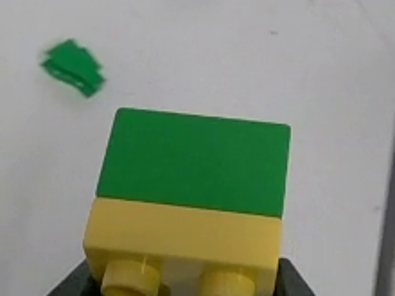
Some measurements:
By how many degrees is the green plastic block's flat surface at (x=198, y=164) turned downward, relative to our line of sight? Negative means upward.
-34
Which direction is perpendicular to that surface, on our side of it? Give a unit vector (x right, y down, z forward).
[-0.04, -0.58, -0.81]
